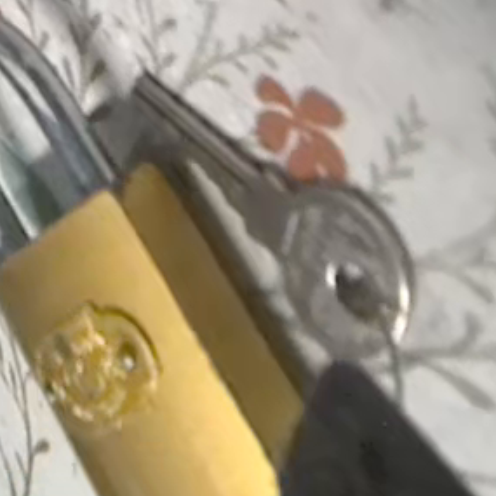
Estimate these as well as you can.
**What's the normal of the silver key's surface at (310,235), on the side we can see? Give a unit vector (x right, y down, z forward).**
x=-0.67, y=0.48, z=-0.56

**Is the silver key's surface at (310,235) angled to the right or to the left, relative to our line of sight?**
to the left

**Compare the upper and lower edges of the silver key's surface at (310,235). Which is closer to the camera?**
the upper edge

